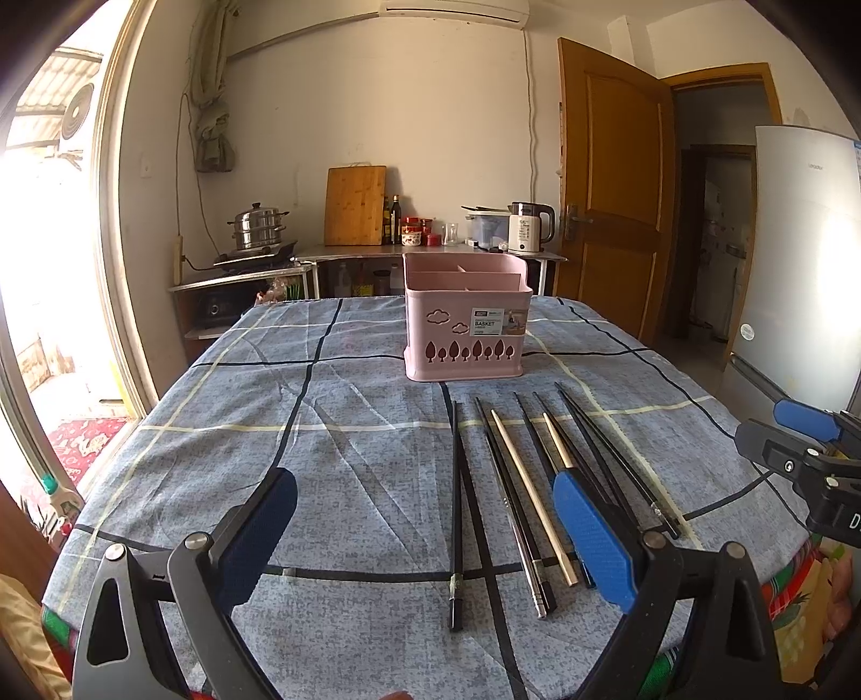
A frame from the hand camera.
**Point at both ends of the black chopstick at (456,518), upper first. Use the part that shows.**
(456,402) and (454,631)

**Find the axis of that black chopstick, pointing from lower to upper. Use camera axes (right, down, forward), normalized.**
[0.06, -0.41, 0.91]

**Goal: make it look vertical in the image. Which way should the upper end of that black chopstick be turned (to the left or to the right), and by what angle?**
0 degrees

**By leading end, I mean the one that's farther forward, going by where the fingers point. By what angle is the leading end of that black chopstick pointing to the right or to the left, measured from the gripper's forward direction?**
4 degrees right

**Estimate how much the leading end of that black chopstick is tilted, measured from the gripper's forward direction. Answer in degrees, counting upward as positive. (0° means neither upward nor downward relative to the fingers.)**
14

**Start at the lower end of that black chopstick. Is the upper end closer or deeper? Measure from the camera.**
deeper

